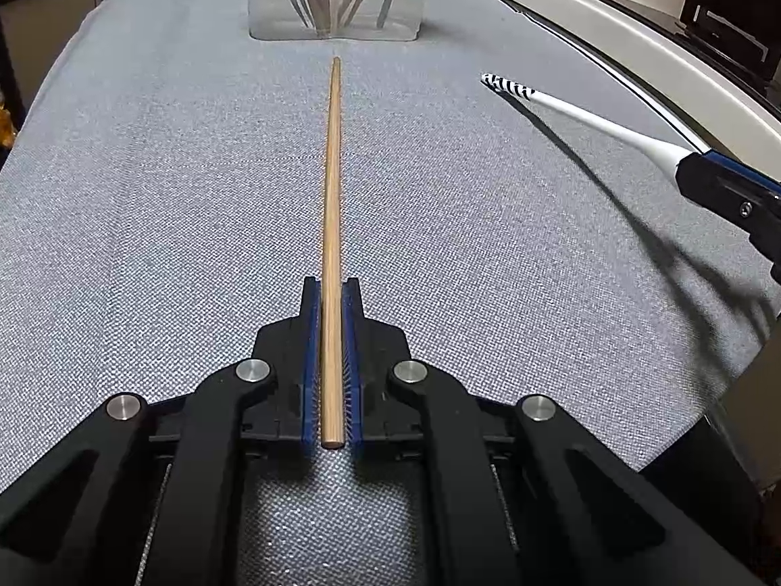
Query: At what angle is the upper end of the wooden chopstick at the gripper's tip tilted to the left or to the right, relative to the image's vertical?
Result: 1 degree to the right
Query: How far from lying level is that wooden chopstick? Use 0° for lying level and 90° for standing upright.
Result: 3 degrees
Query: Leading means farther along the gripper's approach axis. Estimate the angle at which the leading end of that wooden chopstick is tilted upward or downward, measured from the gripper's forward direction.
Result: 22 degrees upward
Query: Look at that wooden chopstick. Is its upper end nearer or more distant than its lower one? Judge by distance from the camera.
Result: more distant
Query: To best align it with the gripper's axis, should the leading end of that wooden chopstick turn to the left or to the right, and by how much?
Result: turn it 1 degree to the left
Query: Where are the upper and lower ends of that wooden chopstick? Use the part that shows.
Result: (334, 57) and (330, 449)
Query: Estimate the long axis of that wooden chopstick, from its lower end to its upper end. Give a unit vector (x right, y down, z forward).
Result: x=-0.09, y=-0.79, z=0.61
